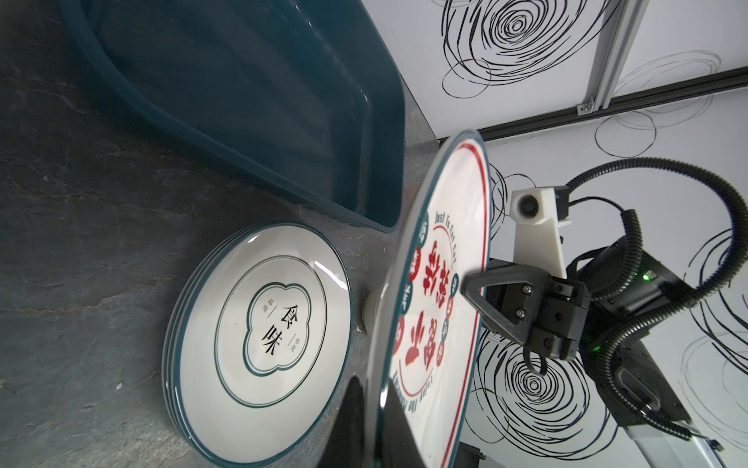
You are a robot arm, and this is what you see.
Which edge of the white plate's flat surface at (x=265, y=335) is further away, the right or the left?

Right

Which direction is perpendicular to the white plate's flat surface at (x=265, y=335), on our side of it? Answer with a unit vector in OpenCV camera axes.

[0.86, -0.04, -0.51]

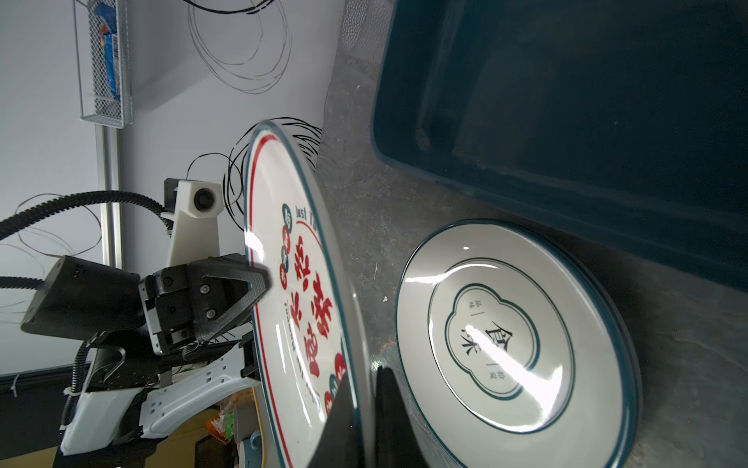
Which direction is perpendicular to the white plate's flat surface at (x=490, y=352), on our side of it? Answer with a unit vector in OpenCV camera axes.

[-0.84, -0.06, -0.54]

